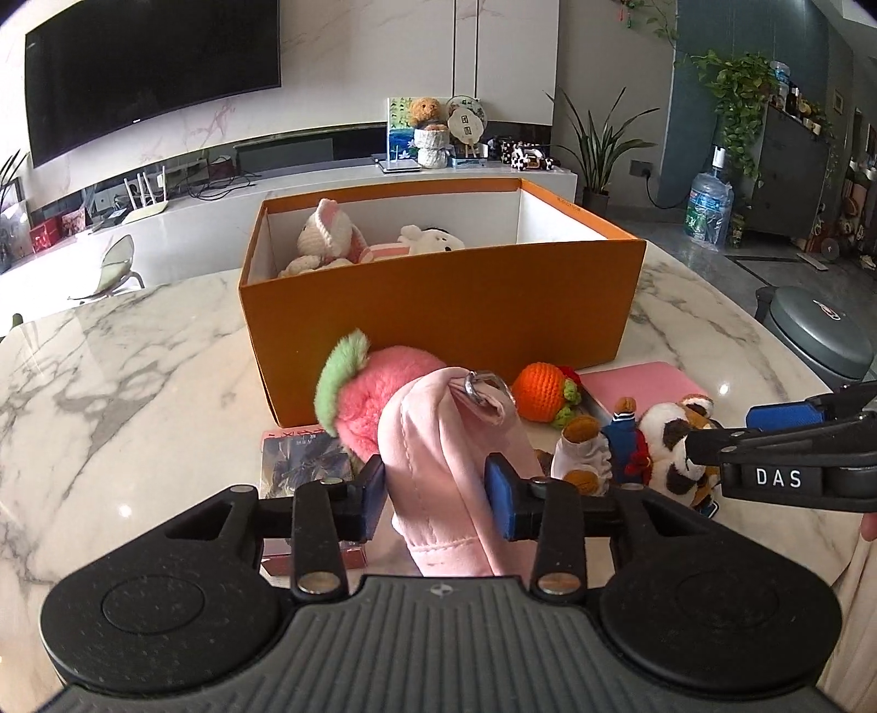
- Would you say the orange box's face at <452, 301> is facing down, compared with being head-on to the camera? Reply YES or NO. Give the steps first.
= Normal (right, down, forward): x=0.31, y=0.56, z=-0.77
Result: YES
